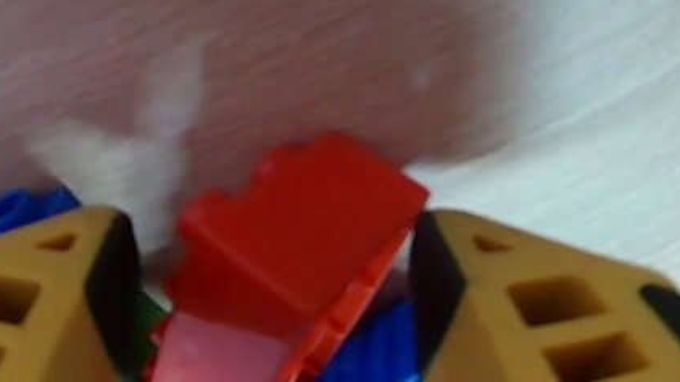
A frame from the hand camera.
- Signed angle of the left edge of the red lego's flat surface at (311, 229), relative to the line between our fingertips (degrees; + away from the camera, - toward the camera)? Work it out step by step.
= Normal (right, down, forward): [0.24, -0.65, -0.72]
Line between the fingertips: [0.99, -0.02, 0.11]
Result: -10
